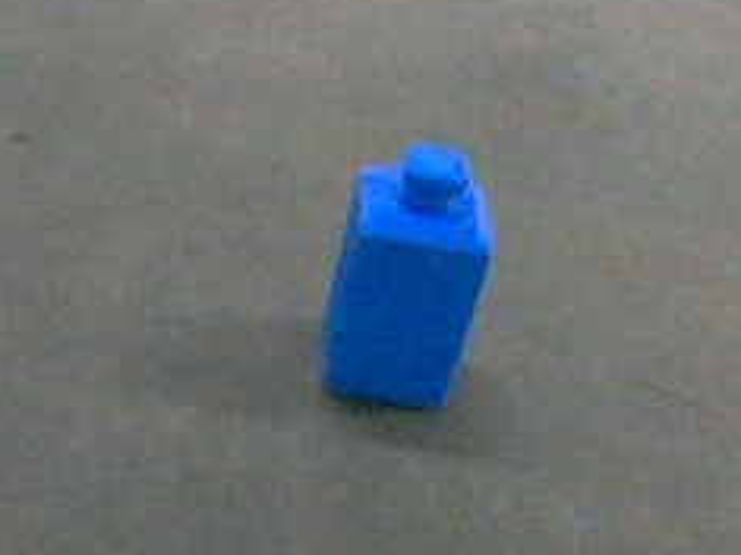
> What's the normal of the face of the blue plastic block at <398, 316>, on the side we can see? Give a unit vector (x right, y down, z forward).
[-0.01, 0.53, -0.85]
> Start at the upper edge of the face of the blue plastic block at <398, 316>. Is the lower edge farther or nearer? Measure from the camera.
farther
